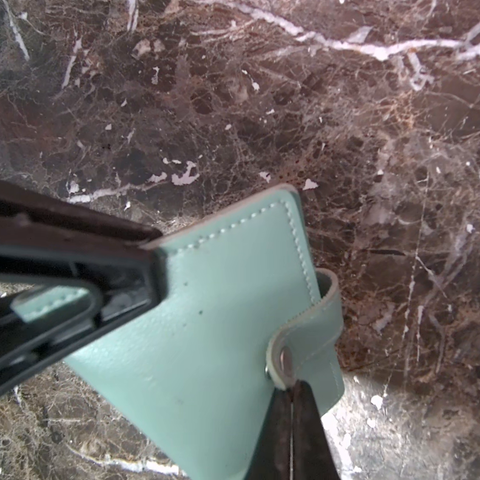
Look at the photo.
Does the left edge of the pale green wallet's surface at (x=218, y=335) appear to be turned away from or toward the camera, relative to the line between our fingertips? Toward the camera.
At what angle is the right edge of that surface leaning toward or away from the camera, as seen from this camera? Away from the camera by 6°.
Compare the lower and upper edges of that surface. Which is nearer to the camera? The upper edge.
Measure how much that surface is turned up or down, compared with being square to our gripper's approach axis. Up by 10°.
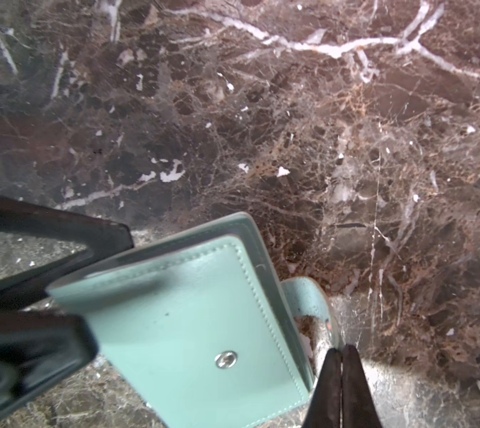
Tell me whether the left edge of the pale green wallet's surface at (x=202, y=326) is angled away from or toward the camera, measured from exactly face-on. Away from the camera.
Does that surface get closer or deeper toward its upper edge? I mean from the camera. Closer.
